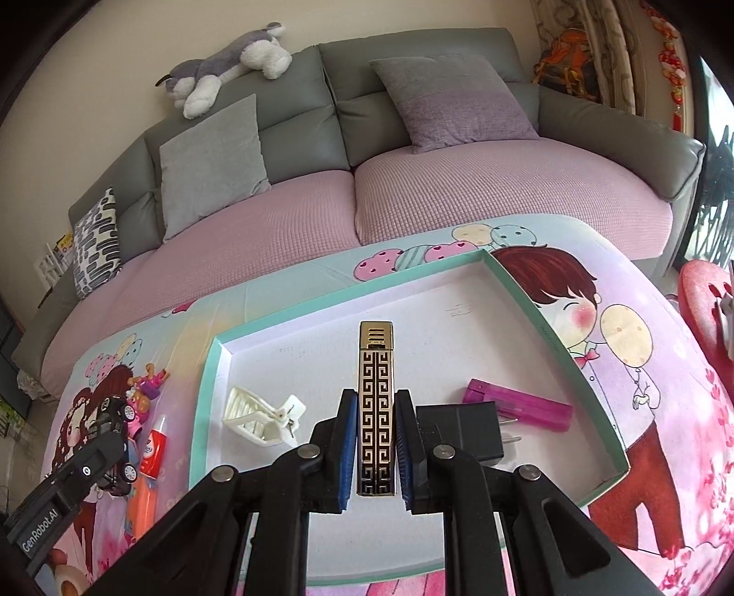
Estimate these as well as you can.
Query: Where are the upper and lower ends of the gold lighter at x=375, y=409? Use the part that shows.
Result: x=375, y=321 and x=375, y=495
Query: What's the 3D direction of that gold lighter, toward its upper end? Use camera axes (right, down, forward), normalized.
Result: [0.02, -0.78, 0.63]
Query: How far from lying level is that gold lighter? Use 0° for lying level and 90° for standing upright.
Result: 7°
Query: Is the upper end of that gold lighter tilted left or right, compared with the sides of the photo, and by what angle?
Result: 0°
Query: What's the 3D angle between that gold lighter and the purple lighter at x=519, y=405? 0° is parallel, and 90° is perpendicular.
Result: 59°
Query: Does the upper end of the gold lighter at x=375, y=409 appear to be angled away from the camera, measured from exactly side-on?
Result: yes
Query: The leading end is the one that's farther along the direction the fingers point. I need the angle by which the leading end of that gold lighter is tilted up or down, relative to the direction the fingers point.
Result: 42° up
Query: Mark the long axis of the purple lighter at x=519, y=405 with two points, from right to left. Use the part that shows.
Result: x=570, y=424 and x=467, y=385
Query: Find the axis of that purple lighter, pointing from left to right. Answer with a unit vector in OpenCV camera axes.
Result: [0.82, 0.26, -0.51]
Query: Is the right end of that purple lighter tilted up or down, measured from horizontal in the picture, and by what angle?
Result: 21° down
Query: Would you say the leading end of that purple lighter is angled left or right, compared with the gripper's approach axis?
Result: left
